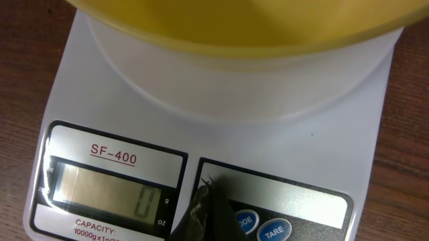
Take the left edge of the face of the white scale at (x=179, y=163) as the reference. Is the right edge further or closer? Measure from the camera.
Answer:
closer
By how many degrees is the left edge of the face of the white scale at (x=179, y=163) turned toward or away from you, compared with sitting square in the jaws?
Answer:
away by 5 degrees
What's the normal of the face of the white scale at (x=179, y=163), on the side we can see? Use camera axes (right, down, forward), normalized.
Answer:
x=-0.08, y=-0.01, z=-1.00
